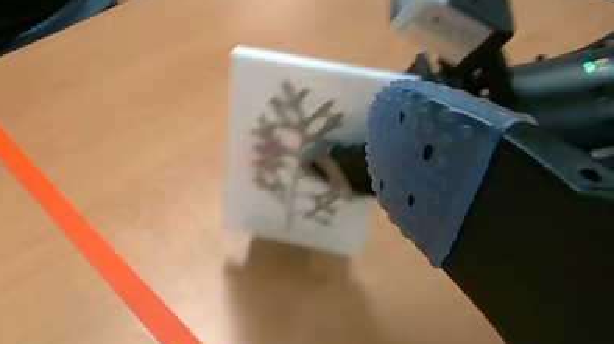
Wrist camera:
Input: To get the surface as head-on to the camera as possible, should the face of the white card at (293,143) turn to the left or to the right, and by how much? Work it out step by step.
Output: Normal (right, down, forward): x=0.14, y=0.66, z=-0.73
Result: turn it 10° left
